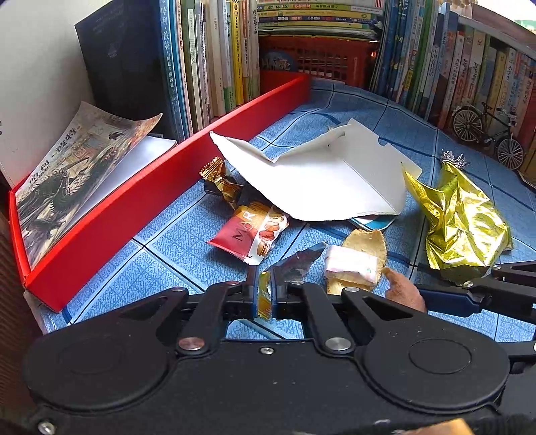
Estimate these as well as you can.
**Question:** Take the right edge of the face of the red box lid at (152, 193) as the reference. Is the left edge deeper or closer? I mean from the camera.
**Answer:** Closer

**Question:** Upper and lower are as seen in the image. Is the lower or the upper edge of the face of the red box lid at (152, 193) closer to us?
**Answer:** The upper edge

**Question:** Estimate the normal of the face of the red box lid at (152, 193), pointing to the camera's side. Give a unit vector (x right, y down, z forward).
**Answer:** x=0.84, y=0.34, z=-0.43

